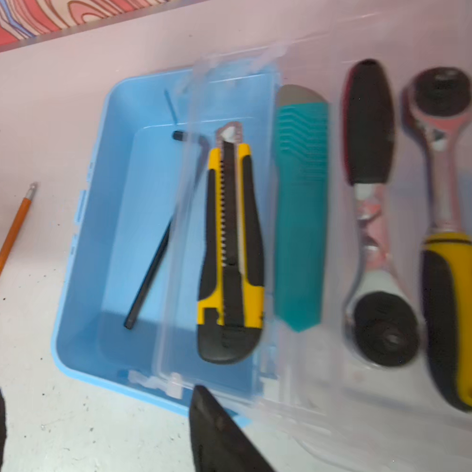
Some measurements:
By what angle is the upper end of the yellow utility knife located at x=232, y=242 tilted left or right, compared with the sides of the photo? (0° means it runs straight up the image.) 0°
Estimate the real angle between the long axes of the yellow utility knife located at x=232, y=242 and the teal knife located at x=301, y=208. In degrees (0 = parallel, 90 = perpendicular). 7°
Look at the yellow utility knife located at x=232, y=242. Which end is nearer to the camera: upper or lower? lower
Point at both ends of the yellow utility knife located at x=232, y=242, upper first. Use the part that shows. x=232, y=122 and x=233, y=367
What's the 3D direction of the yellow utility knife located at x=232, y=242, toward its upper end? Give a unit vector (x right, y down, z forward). [0.00, -0.93, 0.36]
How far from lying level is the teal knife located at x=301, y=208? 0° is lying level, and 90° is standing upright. 2°
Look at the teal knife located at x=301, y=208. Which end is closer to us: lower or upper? lower
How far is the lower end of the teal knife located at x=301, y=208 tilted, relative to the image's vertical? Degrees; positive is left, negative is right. 1
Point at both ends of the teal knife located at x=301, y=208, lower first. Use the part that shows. x=300, y=331 and x=303, y=82
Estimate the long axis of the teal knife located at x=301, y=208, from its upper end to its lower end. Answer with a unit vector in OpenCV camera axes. [-0.07, 0.96, -0.27]
